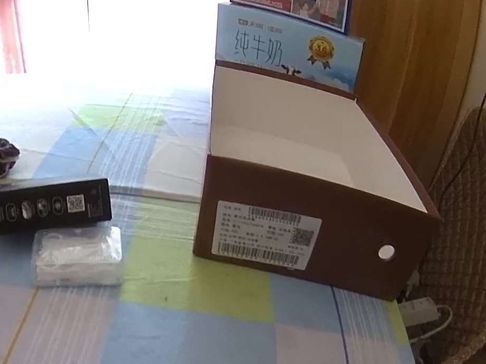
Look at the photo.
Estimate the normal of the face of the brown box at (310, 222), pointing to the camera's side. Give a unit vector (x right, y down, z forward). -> [0.02, 0.51, -0.86]
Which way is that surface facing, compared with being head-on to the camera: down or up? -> Down.
